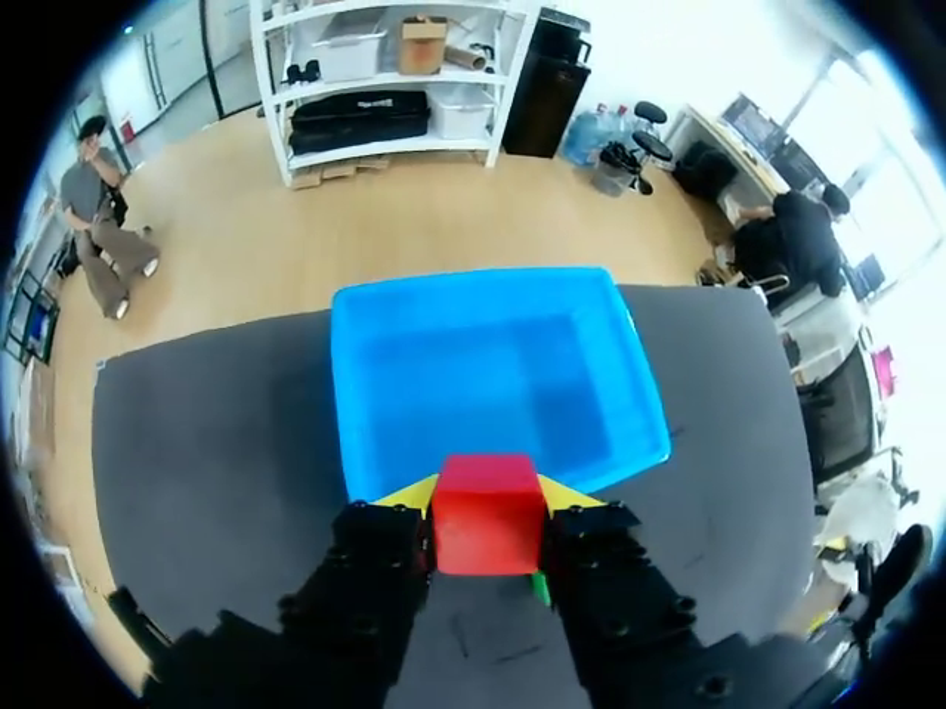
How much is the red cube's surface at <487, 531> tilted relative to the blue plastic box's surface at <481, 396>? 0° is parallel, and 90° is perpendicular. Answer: 18 deg
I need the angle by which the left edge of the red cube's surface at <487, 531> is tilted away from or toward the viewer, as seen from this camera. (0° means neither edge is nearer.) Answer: 0 deg
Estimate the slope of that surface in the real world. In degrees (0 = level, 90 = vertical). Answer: 19 deg
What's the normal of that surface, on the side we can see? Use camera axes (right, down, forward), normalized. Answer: (-0.04, -0.11, -0.99)
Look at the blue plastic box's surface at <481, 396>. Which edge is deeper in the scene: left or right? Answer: Right
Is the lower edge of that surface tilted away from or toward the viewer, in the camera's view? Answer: Toward
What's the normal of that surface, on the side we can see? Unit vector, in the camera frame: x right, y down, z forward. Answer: (0.16, -0.35, -0.92)
